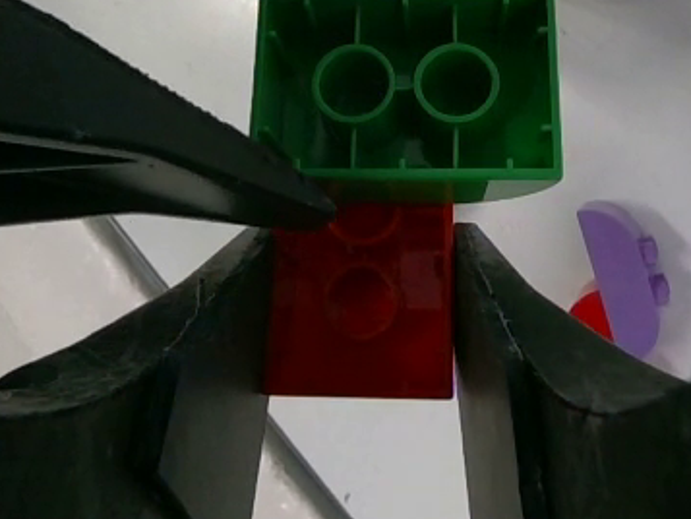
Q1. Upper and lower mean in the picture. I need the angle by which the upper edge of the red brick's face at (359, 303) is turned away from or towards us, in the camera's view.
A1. Away from us by 6°.

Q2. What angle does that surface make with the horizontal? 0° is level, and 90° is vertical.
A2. 27°.

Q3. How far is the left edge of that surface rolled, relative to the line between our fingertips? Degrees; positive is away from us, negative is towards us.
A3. 2

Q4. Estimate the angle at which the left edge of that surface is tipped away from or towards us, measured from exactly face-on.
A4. Away from us by 5°.

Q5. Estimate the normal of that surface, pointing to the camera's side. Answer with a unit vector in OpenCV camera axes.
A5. (-0.10, -0.16, -0.98)

